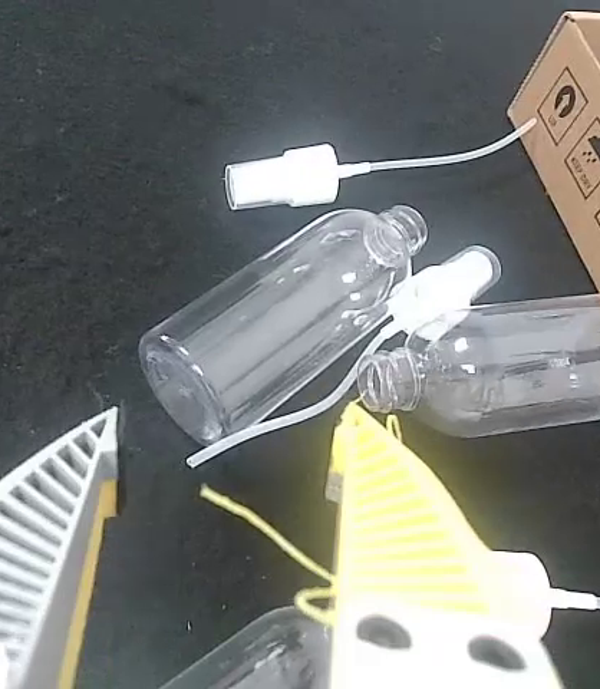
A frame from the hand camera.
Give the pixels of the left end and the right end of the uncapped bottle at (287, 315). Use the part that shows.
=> (164, 410) and (420, 214)
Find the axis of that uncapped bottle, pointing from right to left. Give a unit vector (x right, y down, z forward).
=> (-0.64, 0.53, -0.56)
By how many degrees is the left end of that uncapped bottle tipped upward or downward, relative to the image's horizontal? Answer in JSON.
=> {"direction": "down", "degrees": 38}
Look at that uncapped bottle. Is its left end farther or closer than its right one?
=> closer
